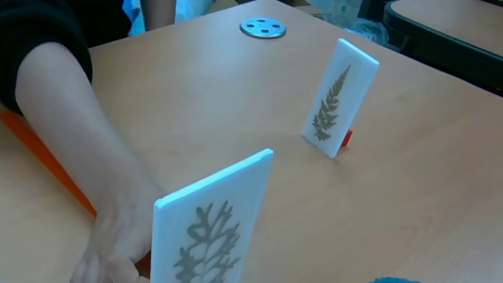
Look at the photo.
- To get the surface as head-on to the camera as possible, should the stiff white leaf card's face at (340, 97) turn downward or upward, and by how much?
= Turn it 11° up
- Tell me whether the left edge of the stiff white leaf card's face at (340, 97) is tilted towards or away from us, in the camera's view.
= Away
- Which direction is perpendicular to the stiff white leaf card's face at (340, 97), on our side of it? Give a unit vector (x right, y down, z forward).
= [-0.73, 0.21, -0.65]
